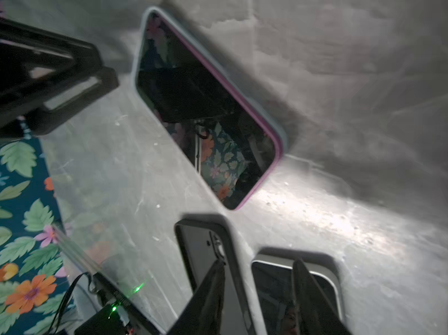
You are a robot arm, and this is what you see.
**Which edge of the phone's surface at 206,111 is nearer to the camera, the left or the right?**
Right.

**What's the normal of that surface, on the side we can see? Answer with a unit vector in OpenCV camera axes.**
[-0.60, 0.28, -0.75]

